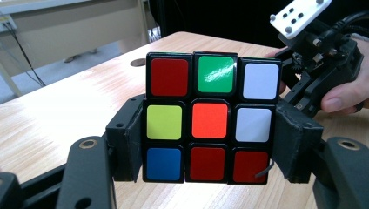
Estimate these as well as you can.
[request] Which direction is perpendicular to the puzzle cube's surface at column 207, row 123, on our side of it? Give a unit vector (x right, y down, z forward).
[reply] x=-0.04, y=0.10, z=-0.99
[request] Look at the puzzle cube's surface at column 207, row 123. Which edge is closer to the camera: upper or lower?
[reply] upper
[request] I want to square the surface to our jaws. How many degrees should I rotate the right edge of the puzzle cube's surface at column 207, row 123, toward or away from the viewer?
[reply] turn it 2 degrees away from the viewer
